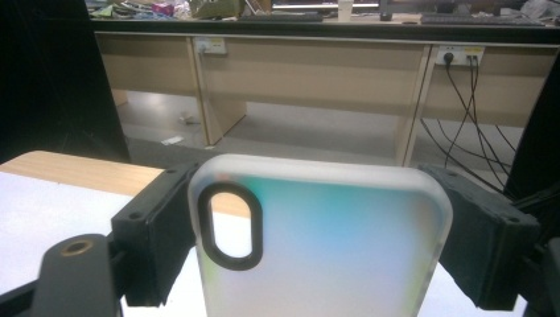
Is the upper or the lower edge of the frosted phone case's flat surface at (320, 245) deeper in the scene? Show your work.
Normal (right, down, forward): x=-0.10, y=0.39, z=-0.91
Result: Lower.
